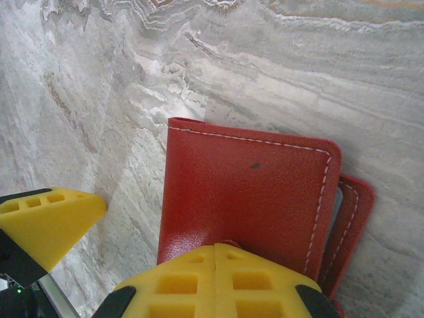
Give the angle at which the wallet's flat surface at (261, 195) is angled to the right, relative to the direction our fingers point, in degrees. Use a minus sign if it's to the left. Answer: -31
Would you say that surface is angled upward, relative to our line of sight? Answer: no
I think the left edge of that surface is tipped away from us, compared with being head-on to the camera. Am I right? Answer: yes
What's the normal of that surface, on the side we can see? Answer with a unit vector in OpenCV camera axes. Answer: x=-0.51, y=0.15, z=-0.85
